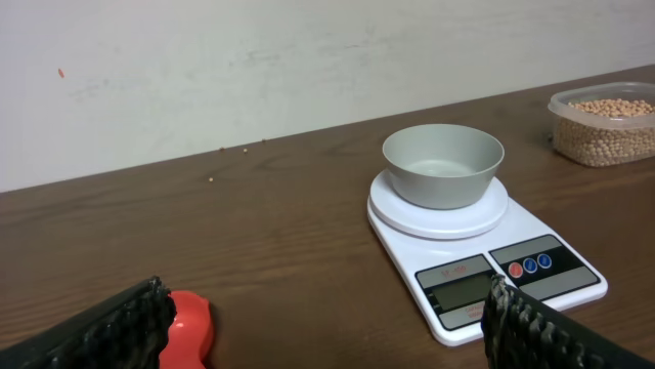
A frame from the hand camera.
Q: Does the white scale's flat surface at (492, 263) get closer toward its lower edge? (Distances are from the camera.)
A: Yes
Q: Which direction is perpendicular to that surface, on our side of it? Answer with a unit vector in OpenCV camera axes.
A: [-0.08, -0.78, -0.62]
